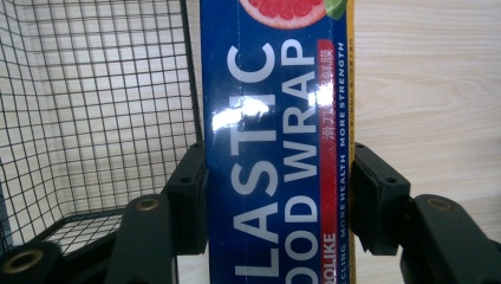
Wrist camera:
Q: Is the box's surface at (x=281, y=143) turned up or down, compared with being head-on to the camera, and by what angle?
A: 4° down.
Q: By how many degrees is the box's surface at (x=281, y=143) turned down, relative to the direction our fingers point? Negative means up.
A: -14
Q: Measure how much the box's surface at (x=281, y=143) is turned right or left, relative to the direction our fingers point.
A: 4° left.
